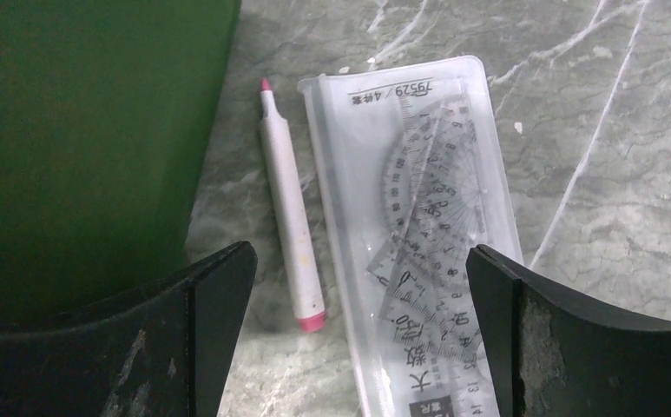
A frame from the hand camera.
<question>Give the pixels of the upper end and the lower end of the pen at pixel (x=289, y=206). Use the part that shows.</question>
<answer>(x=265, y=79) and (x=313, y=331)</answer>
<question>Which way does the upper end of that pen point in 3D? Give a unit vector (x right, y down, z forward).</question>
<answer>x=-0.19, y=-0.98, z=0.10</answer>
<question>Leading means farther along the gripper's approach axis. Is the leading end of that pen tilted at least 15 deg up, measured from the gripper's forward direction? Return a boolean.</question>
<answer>true</answer>
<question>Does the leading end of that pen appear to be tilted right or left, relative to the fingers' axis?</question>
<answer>left</answer>
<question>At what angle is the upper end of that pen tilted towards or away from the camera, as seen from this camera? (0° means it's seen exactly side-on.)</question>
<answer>8 deg away from the camera</answer>
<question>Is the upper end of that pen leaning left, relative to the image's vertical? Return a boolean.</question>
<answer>true</answer>
